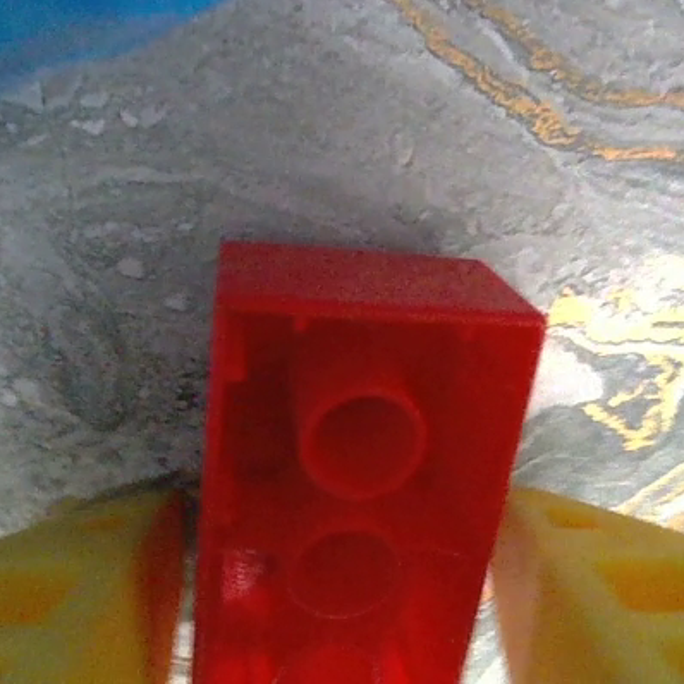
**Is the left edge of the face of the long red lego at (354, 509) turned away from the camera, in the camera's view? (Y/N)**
N

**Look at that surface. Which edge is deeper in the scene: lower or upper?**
lower

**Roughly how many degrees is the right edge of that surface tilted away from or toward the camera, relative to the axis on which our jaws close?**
5° away

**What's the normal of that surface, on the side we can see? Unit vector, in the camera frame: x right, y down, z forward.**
[0.10, 0.37, -0.92]

